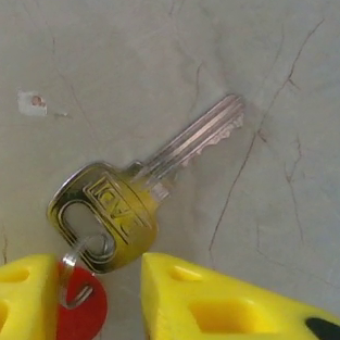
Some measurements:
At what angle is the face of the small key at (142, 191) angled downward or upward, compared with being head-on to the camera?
14 degrees downward
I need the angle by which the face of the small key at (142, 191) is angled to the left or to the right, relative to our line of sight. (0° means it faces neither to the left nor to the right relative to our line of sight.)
13 degrees to the right
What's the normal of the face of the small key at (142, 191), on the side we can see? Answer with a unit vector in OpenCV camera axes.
(0.28, 0.19, -0.94)
